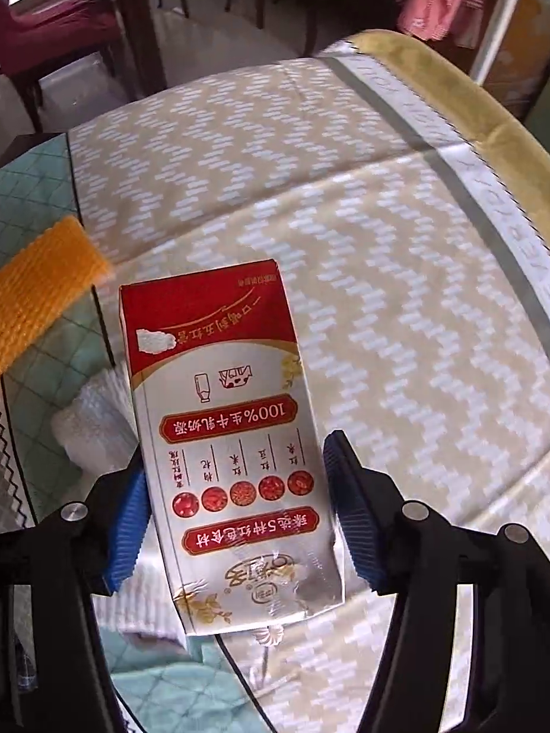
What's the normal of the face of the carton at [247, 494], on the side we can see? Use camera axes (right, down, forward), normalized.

x=0.14, y=-0.20, z=-0.97

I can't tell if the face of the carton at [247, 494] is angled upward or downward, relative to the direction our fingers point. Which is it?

Upward

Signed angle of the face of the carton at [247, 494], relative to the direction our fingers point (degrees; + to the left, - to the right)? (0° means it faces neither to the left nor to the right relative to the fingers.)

-3

